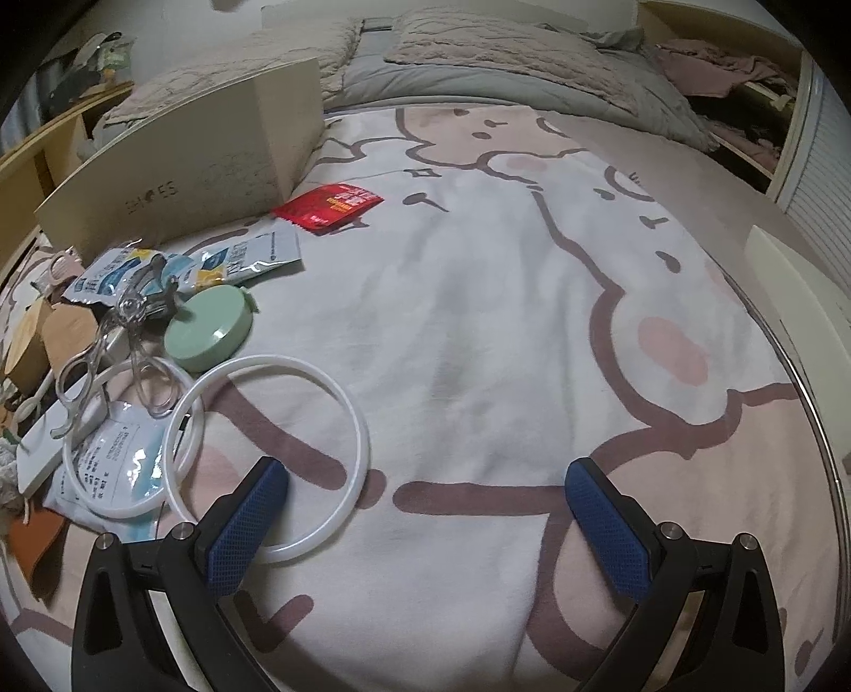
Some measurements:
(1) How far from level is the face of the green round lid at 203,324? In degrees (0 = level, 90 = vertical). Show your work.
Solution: Normal (right, down, forward): (0.03, -0.61, -0.79)
Up: (0.00, -0.63, -0.78)
Result: 2 deg
